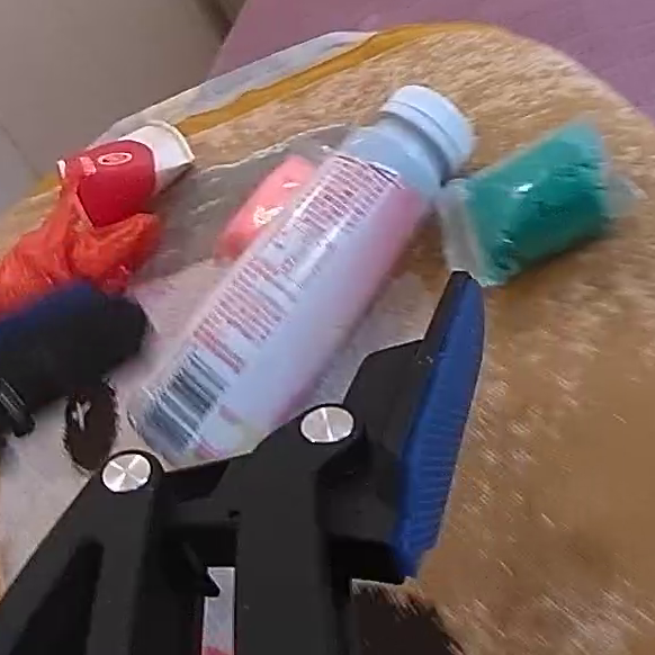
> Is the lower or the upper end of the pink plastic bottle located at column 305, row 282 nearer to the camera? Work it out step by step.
Ends: lower column 166, row 462; upper column 455, row 106
Axis, upper to lower (right, down, forward): (-0.61, 0.77, -0.17)
Result: lower
